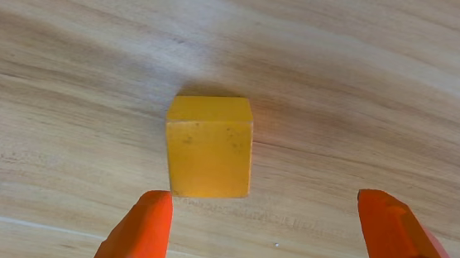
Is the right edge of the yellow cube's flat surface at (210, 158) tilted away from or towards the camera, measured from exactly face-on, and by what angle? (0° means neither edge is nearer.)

towards by 3 degrees

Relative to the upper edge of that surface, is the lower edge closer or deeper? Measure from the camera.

deeper

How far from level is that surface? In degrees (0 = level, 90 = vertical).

1 degree

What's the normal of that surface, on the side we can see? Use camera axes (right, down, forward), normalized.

[0.00, 0.36, -0.93]

